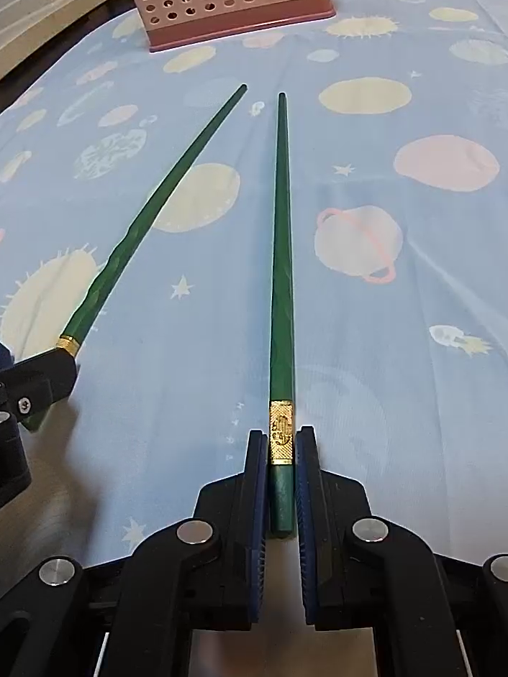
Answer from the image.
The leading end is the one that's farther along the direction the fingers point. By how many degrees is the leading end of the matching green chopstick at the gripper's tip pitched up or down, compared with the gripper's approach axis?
Up by 41°

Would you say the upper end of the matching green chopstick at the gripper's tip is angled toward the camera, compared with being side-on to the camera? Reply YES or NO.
NO

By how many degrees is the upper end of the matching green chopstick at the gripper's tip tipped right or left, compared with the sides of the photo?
0°

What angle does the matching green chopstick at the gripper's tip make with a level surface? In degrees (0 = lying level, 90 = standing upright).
1°

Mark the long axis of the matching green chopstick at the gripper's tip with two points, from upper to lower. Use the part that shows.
(x=282, y=93) and (x=281, y=536)

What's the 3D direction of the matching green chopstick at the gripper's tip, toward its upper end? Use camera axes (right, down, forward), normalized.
(0.04, -0.83, 0.56)

